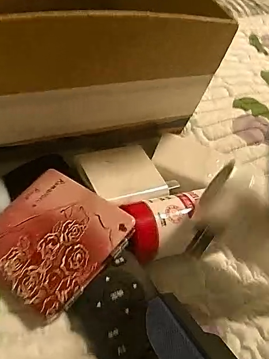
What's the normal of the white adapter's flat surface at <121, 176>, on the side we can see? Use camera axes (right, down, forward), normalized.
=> (0.25, -0.66, -0.71)
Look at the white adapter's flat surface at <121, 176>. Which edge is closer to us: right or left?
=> the left edge
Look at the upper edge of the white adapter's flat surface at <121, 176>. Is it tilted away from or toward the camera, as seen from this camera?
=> away from the camera
